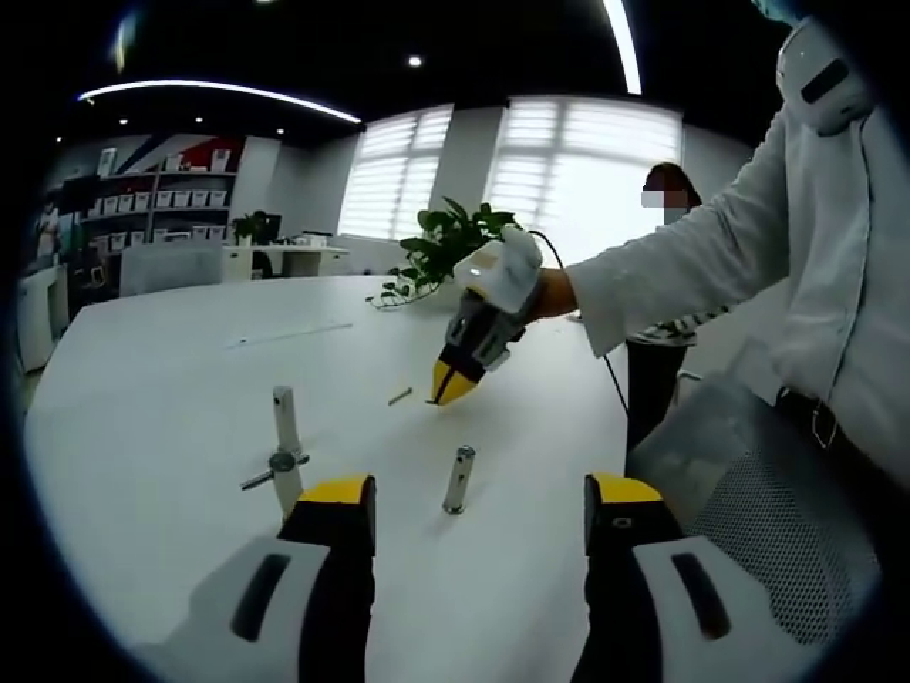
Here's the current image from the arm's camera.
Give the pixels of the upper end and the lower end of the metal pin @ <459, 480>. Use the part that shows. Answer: <467, 446> and <450, 513>
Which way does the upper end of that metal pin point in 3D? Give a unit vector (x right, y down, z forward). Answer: [0.19, -0.94, -0.28]
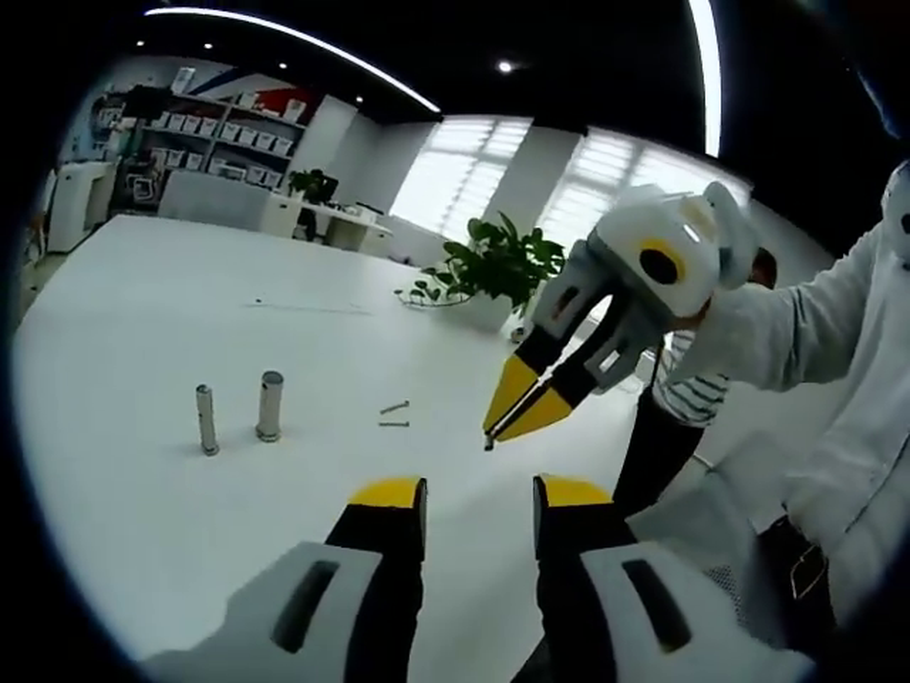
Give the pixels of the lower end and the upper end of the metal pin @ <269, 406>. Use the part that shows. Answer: <267, 441> and <273, 371>
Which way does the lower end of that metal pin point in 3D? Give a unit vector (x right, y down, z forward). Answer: [-0.41, 0.86, 0.30]
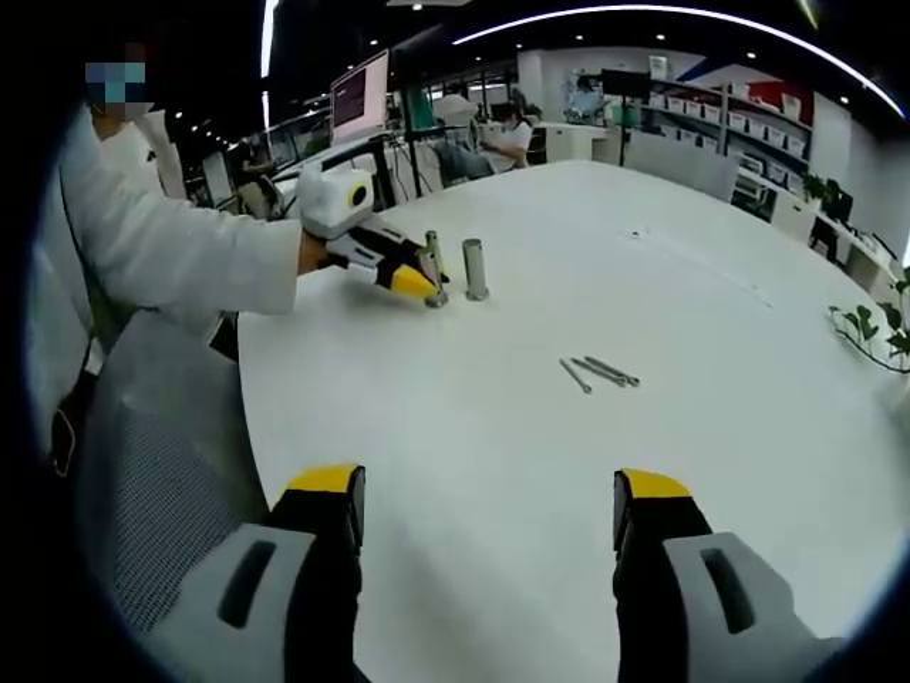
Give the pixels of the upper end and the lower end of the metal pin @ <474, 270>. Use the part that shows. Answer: <471, 239> and <478, 301>
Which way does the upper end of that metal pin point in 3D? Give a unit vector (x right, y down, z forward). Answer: [-0.14, -0.74, -0.66]
